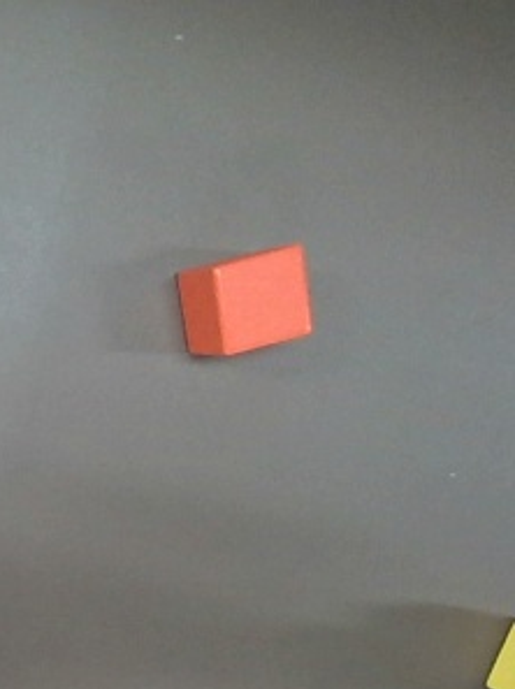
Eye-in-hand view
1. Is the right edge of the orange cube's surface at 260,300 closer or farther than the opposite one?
farther
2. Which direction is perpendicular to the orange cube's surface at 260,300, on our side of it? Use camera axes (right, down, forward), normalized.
[0.48, 0.03, -0.88]
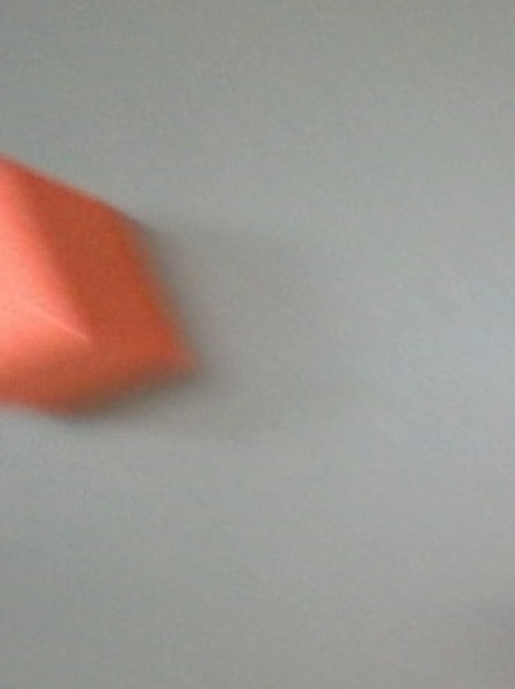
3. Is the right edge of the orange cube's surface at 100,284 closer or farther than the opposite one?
farther
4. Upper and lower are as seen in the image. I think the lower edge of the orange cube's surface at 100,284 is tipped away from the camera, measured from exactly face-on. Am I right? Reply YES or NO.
NO
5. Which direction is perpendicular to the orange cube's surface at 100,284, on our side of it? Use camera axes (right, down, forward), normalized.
[0.80, -0.39, -0.46]
